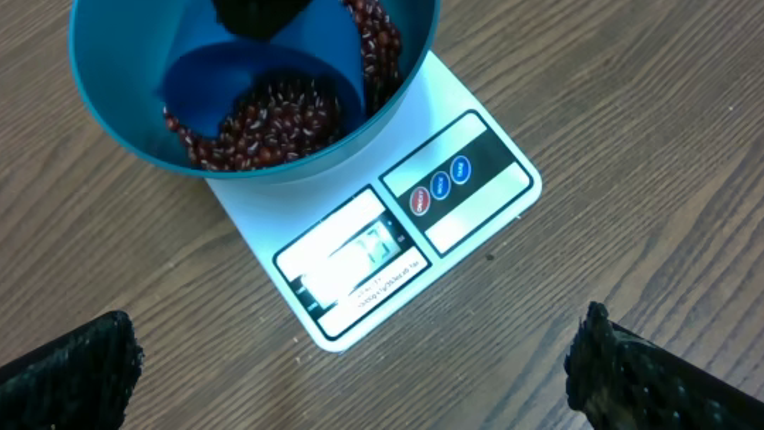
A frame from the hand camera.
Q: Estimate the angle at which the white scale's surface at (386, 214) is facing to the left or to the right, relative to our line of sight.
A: 1 degree left
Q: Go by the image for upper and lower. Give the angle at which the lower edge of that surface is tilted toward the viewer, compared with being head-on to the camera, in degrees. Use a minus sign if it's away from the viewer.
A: 9
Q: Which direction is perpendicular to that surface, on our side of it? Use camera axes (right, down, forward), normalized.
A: x=-0.03, y=-0.16, z=-0.99
